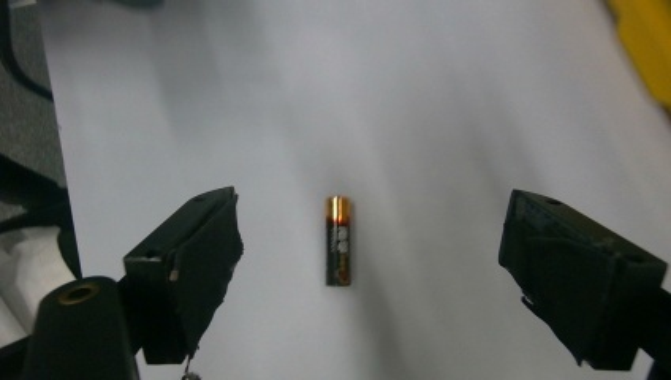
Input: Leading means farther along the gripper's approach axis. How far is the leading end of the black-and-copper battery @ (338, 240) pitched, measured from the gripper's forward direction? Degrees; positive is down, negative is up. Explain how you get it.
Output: Ends: upper (337, 197); lower (339, 285)
Axis, lower to upper (right, down, forward): x=-0.02, y=-0.98, z=0.20
Fingers: x=-0.01, y=-0.31, z=0.95
Result: -60
